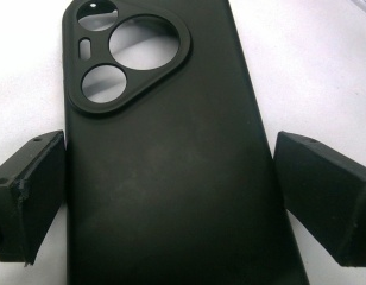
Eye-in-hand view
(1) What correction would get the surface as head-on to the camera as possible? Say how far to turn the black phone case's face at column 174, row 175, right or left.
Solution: Turn it 5° left
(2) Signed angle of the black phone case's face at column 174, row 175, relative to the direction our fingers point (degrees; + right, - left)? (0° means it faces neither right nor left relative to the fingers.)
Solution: -2
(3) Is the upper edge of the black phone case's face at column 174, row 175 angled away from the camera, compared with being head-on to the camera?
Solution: Yes
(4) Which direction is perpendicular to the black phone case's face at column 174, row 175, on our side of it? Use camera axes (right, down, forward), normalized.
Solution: [0.12, -0.29, -0.95]
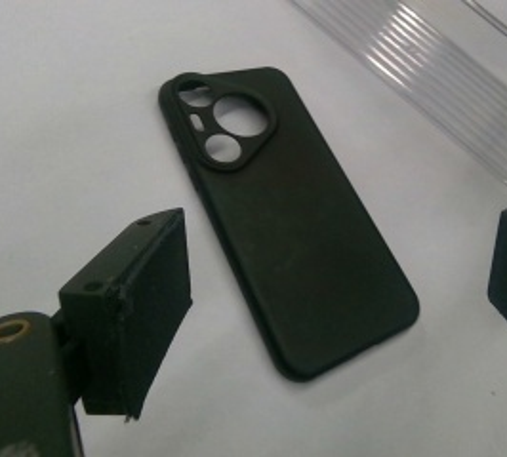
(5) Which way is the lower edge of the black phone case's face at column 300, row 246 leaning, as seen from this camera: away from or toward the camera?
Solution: Toward the camera
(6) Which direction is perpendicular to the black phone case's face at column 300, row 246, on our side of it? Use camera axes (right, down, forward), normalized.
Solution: [0.21, -0.43, -0.88]
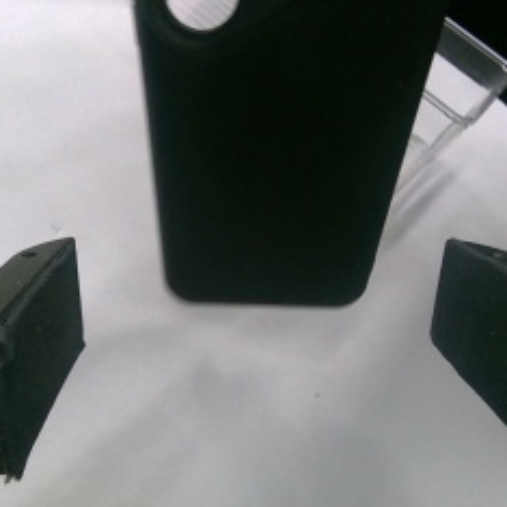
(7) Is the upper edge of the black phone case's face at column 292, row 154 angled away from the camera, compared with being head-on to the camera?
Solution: No
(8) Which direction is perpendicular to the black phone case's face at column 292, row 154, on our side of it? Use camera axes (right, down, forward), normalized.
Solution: [0.05, 0.59, -0.80]
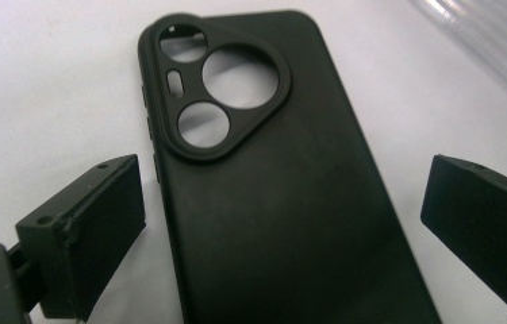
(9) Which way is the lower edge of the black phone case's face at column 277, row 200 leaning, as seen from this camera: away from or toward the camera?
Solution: Toward the camera
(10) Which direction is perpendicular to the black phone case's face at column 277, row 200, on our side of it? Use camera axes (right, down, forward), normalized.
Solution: [0.14, -0.34, -0.93]
